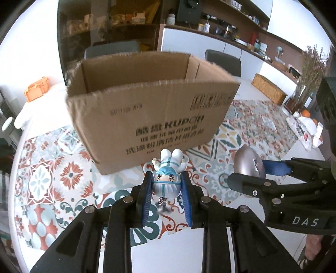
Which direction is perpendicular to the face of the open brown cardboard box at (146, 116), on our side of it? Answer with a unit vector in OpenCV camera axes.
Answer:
x=0.43, y=0.71, z=-0.55
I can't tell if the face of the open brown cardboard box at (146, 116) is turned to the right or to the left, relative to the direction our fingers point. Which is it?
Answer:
right
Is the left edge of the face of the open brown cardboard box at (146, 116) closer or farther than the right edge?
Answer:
closer
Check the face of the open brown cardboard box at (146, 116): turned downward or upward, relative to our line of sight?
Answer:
down
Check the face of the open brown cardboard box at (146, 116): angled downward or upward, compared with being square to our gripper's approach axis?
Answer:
down
